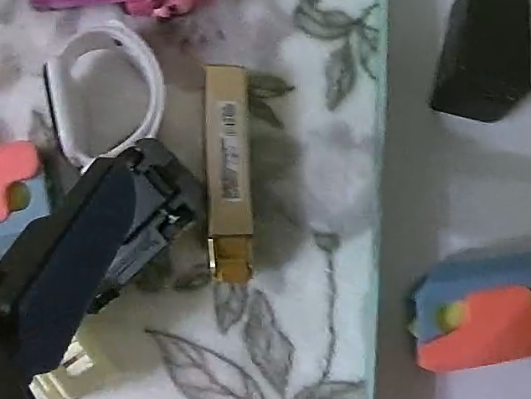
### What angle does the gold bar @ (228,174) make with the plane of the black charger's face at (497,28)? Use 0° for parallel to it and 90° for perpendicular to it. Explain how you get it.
Ends: upper (226,64); lower (234,284)
Axis, lower to upper (right, down, forward): [-0.05, -0.99, 0.10]
Other normal: [-0.04, -0.19, -0.98]
Result: 5°

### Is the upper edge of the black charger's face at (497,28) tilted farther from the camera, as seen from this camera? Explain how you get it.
Normal (right, down, forward): [-0.04, -0.19, -0.98]
Result: Yes

